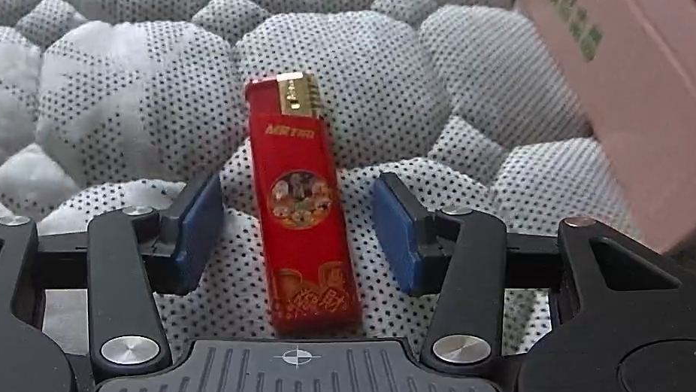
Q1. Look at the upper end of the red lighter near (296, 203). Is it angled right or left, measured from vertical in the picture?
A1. left

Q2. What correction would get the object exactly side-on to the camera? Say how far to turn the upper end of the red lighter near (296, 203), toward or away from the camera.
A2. turn it toward the camera by 27°

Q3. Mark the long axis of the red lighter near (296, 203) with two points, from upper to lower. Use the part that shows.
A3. (278, 75) and (315, 330)

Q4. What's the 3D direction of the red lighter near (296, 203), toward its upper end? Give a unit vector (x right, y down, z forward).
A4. (-0.18, -0.88, 0.43)

